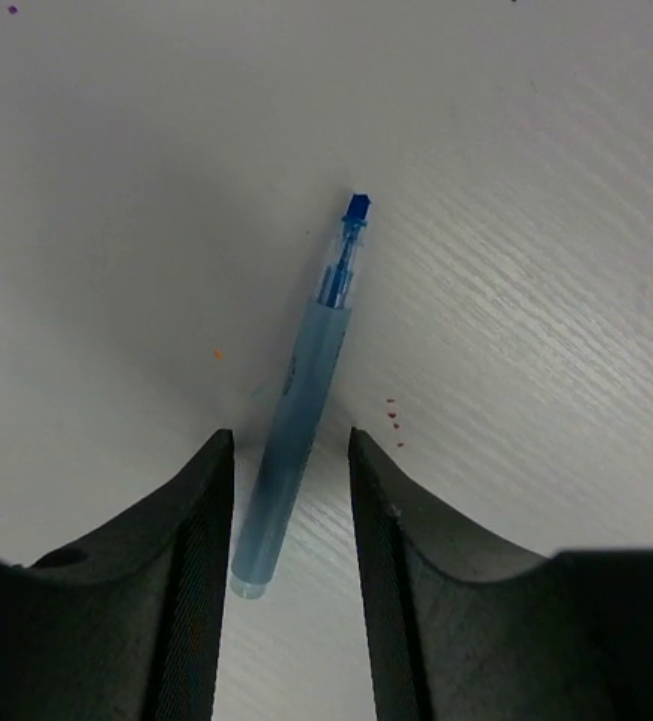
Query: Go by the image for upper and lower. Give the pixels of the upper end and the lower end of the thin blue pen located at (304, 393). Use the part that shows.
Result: (361, 194) and (244, 597)
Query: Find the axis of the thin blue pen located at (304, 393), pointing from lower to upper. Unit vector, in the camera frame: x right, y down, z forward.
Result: x=0.28, y=-0.93, z=-0.23
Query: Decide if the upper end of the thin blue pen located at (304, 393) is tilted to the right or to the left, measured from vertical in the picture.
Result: right
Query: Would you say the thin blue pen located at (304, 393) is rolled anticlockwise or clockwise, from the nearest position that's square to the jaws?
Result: clockwise
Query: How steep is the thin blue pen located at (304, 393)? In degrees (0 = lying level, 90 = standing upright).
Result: 0 degrees
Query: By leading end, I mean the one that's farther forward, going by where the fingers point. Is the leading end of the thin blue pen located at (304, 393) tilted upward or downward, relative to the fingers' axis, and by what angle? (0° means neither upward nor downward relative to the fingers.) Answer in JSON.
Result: {"direction": "up", "degrees": 55}
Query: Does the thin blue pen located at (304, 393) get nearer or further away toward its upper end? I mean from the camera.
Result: nearer
